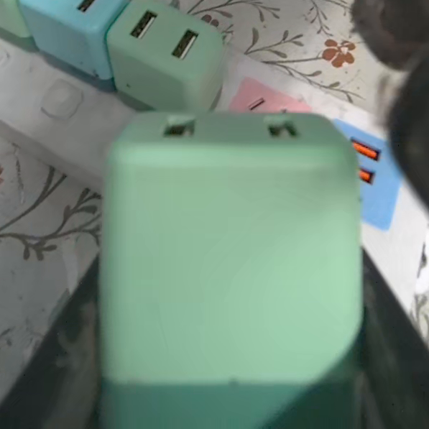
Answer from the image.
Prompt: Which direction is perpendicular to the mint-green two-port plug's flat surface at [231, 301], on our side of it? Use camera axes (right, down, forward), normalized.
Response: x=0.00, y=0.39, z=-0.92

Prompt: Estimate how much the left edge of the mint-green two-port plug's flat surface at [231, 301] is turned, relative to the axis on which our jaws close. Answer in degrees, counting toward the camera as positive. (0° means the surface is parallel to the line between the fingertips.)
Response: 1

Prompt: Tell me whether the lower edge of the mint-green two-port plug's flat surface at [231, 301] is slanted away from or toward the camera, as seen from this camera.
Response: Away from the camera.

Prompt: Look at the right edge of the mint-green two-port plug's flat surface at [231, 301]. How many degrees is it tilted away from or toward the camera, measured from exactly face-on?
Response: Away from the camera by 2°.

